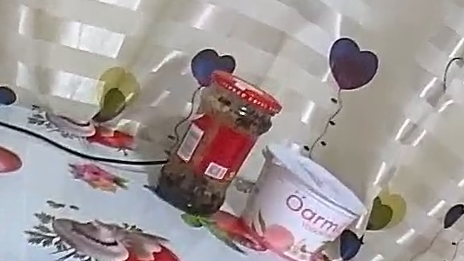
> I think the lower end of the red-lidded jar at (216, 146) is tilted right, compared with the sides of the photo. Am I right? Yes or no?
no
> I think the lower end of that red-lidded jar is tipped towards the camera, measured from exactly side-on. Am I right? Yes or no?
no
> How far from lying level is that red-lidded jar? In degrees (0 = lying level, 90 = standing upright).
89°
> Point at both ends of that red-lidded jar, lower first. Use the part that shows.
(179, 209) and (252, 84)
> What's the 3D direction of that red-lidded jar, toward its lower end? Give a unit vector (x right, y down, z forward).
(-0.49, 0.85, 0.20)
